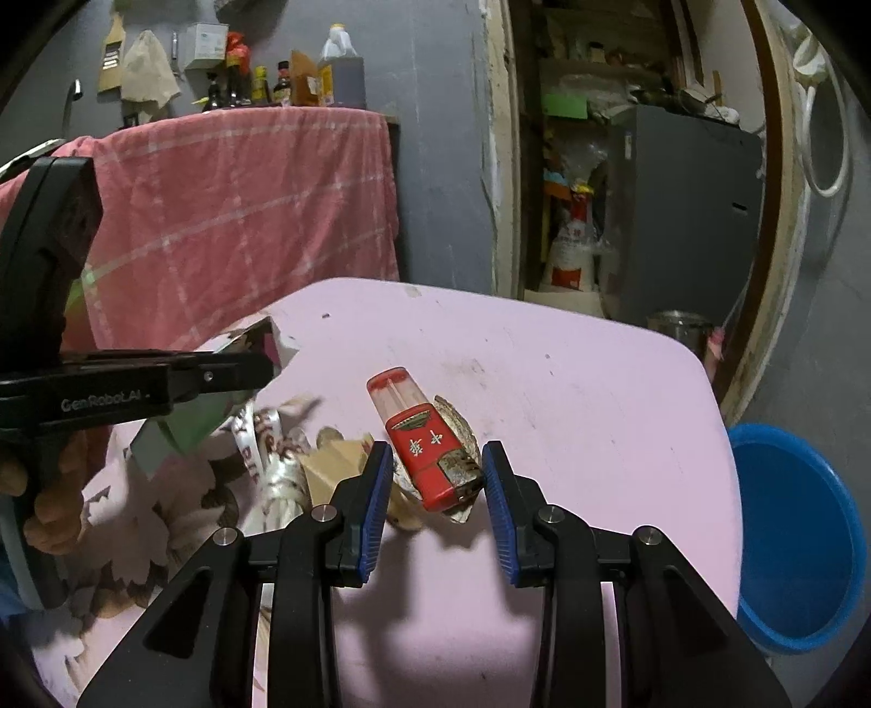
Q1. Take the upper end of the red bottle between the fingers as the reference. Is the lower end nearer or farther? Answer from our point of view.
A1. Nearer.

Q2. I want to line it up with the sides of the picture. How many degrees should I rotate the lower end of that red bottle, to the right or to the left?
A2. Turn it to the left by 31 degrees.

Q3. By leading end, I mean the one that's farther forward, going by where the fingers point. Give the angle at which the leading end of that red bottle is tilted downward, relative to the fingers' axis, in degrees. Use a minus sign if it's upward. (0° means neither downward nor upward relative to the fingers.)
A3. -17

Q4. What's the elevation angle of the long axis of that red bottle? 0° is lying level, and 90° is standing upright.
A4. 0 degrees.

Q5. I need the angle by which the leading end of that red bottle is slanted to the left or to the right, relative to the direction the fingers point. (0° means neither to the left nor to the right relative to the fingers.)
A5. To the left by 25 degrees.

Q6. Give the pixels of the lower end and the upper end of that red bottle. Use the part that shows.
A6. (461, 502) and (382, 371)

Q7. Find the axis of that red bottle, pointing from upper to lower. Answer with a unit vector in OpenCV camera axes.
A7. [0.42, 0.47, -0.78]

